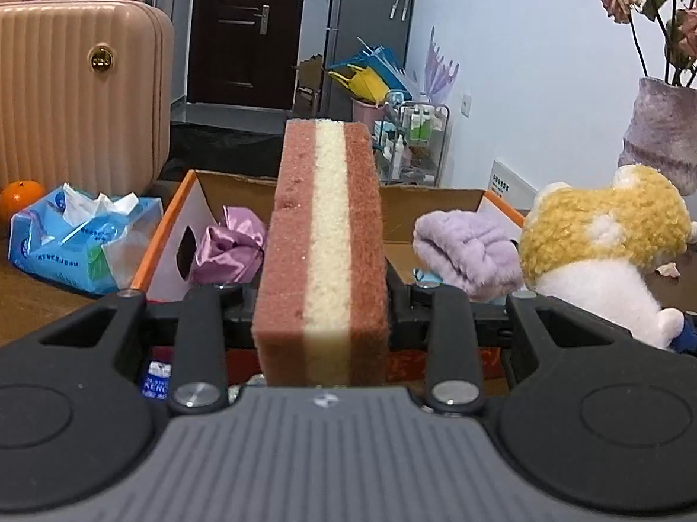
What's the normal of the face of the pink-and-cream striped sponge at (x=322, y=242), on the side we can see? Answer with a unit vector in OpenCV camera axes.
[0.00, -0.69, -0.72]

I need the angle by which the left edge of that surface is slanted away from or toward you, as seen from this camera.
away by 3 degrees

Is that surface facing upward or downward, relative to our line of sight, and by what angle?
up by 46 degrees

